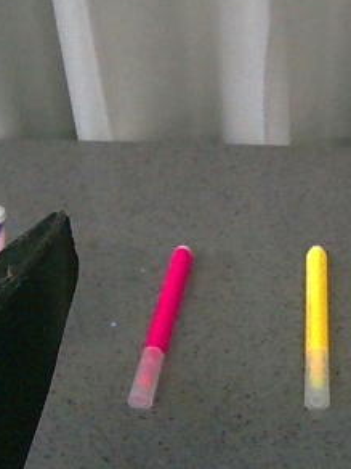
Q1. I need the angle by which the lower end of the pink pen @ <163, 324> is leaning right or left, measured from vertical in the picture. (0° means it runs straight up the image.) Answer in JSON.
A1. {"direction": "left", "degrees": 17}

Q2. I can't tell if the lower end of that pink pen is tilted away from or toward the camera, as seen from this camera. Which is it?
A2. Toward.

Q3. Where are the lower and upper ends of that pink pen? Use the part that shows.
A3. <137, 408> and <186, 246>

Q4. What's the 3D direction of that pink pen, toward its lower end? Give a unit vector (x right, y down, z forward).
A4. (-0.22, 0.69, -0.69)

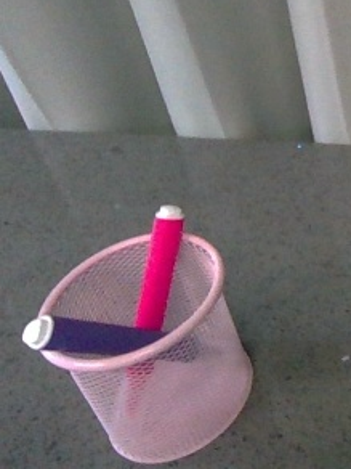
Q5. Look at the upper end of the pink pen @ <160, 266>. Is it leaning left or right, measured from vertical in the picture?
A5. Right.

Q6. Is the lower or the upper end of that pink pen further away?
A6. Lower.

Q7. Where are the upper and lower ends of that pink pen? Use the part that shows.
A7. <172, 206> and <147, 329>

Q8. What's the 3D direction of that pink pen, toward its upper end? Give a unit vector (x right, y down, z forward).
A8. (0.14, -0.97, -0.22)

